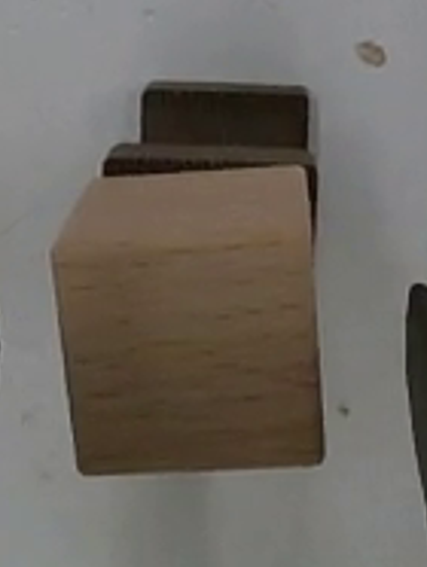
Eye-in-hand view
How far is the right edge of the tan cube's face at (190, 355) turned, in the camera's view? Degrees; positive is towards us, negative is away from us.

4

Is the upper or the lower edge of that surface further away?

the lower edge

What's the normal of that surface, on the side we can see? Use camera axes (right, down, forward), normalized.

x=-0.05, y=0.27, z=-0.96

